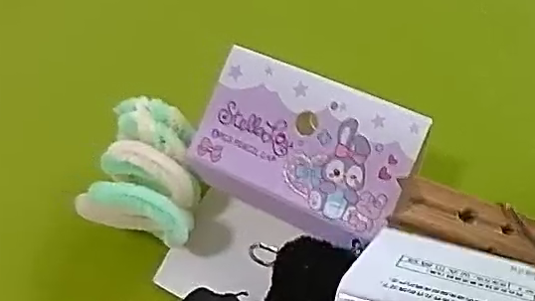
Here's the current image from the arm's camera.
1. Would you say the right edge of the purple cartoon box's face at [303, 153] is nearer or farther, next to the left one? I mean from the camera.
nearer
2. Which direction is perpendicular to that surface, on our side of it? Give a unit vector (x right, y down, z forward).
x=-0.41, y=-0.13, z=-0.90
